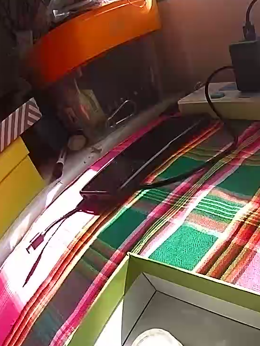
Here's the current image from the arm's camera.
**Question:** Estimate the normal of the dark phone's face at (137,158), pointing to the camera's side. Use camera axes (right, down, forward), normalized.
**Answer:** (-0.44, -0.81, -0.38)

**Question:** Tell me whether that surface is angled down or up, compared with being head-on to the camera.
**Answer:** up

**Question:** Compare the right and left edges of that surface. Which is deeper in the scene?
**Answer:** left

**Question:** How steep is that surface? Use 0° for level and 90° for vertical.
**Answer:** 1°

